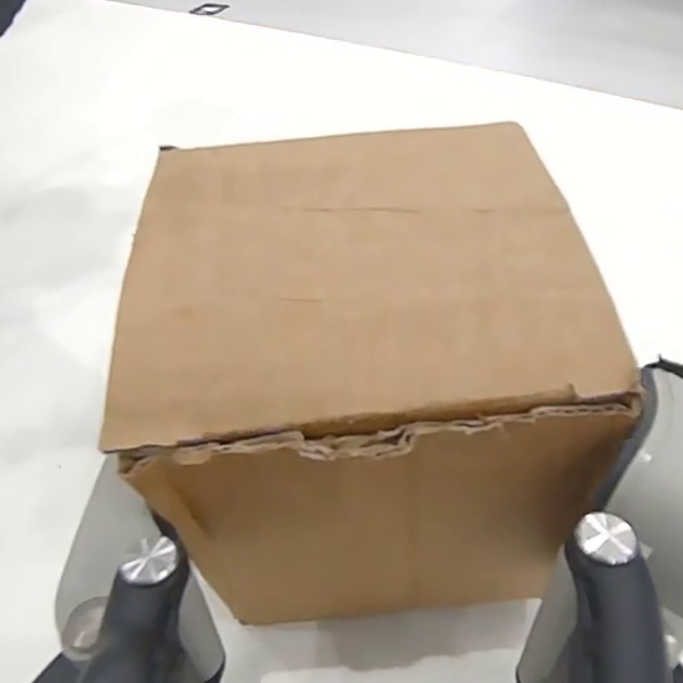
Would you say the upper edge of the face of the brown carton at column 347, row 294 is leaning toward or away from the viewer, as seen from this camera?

away

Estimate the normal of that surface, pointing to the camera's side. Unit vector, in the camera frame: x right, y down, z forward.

x=-0.10, y=-0.66, z=-0.75

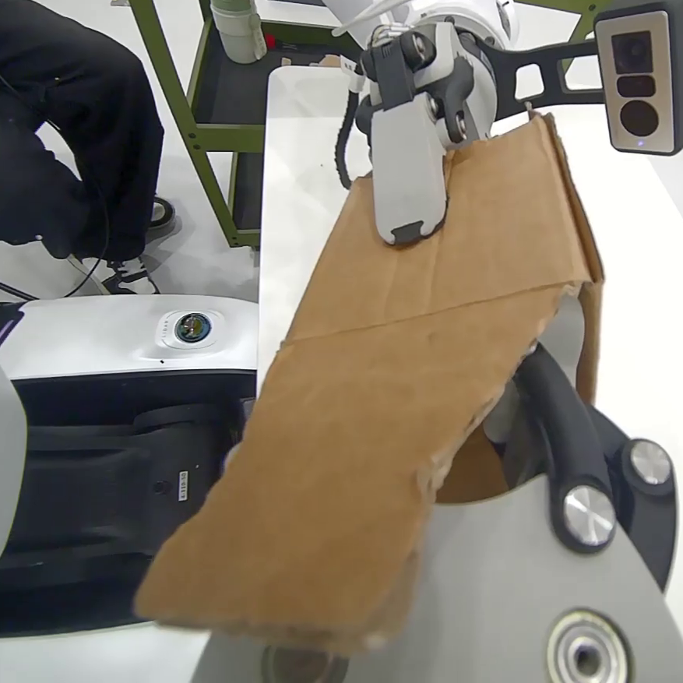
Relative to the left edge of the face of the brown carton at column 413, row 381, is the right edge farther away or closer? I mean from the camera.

closer

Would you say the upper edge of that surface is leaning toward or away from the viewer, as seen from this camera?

away

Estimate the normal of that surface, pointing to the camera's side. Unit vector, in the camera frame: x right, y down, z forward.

x=-0.56, y=-0.57, z=-0.60

